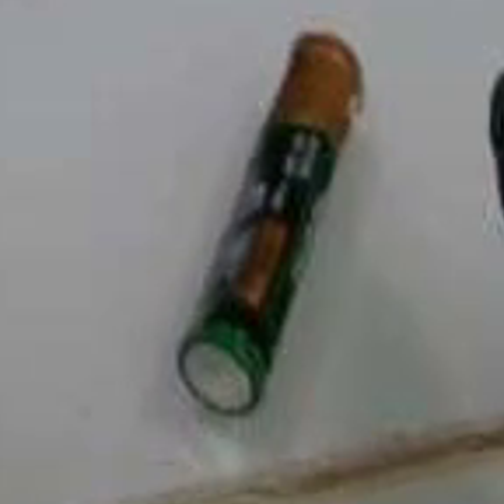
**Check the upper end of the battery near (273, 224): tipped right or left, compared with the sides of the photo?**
Right

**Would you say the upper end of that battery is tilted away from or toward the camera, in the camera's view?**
Away

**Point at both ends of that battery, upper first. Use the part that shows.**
(336, 34) and (211, 413)

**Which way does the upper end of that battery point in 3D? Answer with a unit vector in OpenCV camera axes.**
x=0.31, y=-0.69, z=0.65

